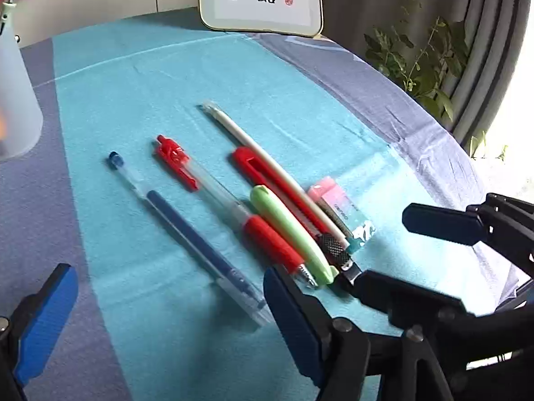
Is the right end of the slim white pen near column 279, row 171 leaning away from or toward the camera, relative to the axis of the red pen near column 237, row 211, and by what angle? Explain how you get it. Ends: right column 348, row 245; left column 204, row 102
Axis, left to right (right, down, forward): (0.62, 0.68, -0.40)
Other ends: right column 317, row 284; left column 155, row 139
Other axis, left to right: (0.73, 0.59, -0.34)
Result: 4° toward the camera
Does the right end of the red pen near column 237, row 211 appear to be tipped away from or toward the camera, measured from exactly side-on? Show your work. Ends: right column 317, row 284; left column 155, row 139
Axis, left to right (right, down, forward): (0.73, 0.59, -0.34)
Result: toward the camera
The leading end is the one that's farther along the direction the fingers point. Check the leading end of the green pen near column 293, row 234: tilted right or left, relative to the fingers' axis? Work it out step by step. Ends: upper column 253, row 187; lower column 331, row 282
Axis, lower to upper (right, down, forward): (-0.63, -0.71, 0.31)
Fingers: (-0.33, -0.29, 0.90)
Result: left
